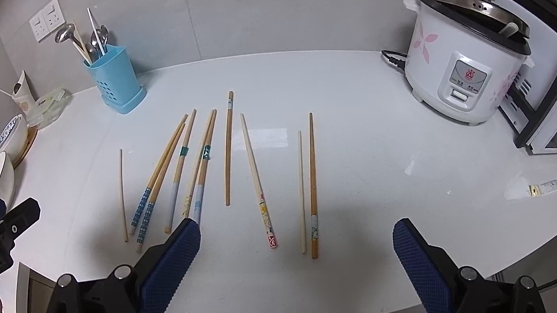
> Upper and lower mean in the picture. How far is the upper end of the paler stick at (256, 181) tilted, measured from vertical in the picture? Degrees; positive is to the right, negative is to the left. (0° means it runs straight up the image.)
-14
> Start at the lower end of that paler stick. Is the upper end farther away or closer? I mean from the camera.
Farther away.
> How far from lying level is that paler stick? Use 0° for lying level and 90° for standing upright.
1°.
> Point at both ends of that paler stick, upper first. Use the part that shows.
(241, 113) and (274, 248)
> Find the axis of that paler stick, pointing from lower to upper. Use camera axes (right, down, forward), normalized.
(-0.24, -0.75, 0.62)
